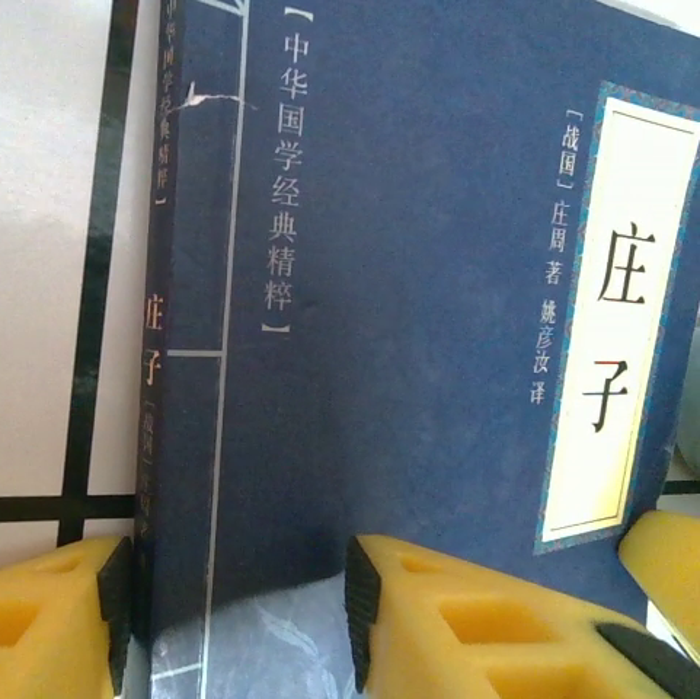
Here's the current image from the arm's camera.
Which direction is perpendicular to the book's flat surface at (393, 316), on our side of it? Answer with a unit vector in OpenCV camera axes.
(0.60, 0.13, -0.79)
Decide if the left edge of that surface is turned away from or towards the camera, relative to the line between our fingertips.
towards
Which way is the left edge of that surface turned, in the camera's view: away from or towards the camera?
towards
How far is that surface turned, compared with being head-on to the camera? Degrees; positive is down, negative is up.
6
